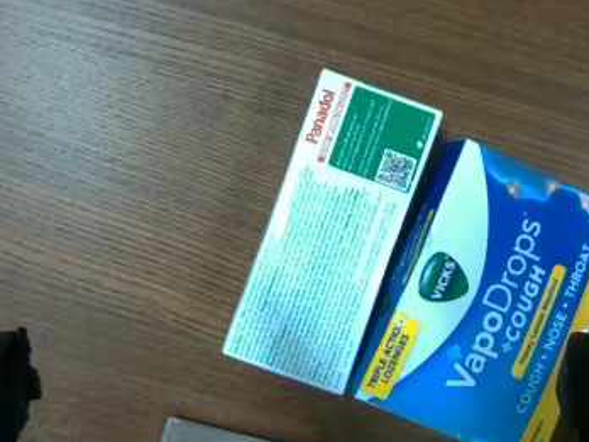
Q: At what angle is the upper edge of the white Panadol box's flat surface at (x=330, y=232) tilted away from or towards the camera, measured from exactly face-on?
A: towards by 5°
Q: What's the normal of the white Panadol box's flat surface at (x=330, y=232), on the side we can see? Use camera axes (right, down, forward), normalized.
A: x=-0.01, y=0.06, z=-1.00
